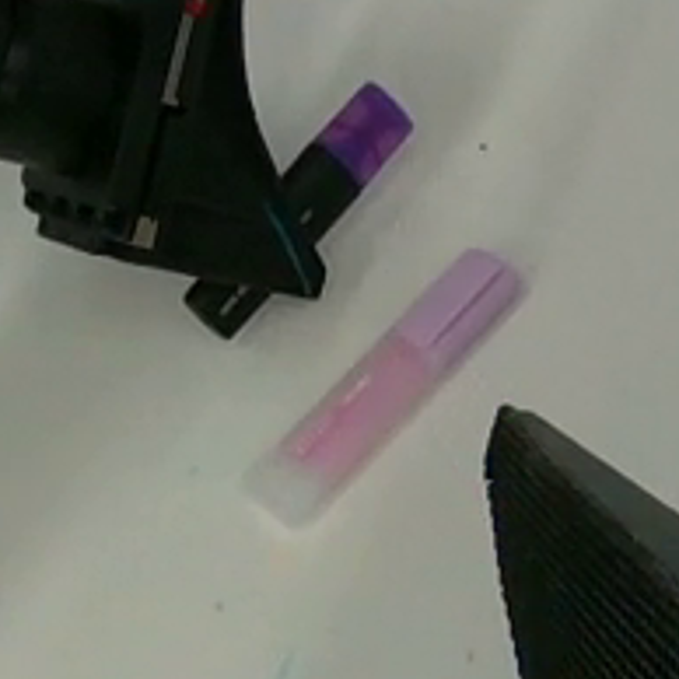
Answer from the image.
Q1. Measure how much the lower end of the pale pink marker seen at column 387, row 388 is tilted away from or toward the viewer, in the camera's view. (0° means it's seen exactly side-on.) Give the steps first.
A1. Ends: lower column 266, row 511; upper column 508, row 264
Axis, upper to lower (right, down, forward): [-0.69, 0.70, -0.19]
Result: 11° toward.

